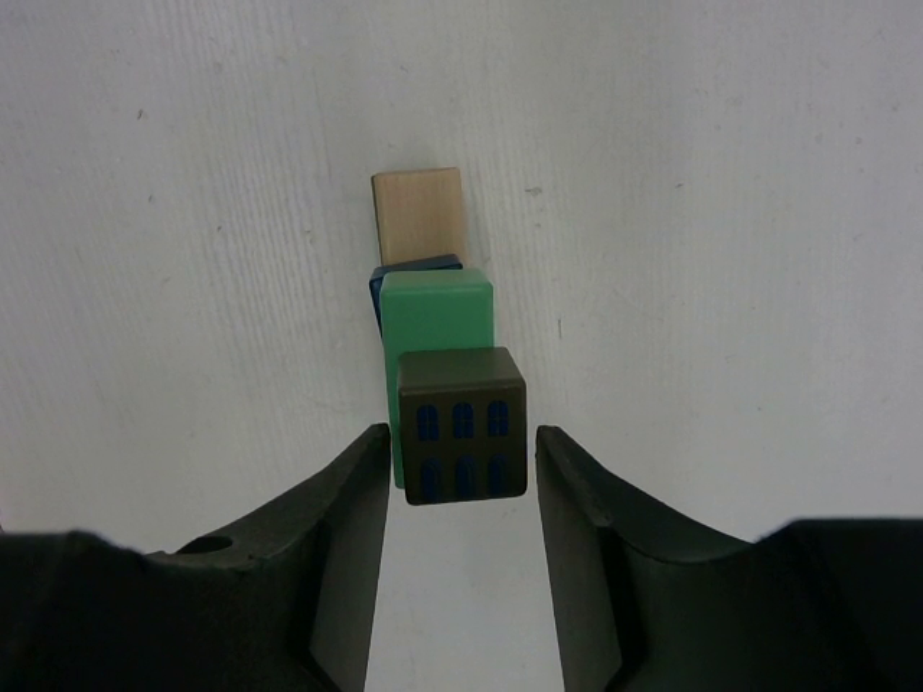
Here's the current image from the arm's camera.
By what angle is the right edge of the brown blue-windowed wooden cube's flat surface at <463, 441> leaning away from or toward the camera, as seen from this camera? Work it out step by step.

Normal (right, down, forward): (0.06, 0.24, -0.97)
Result: 4° away

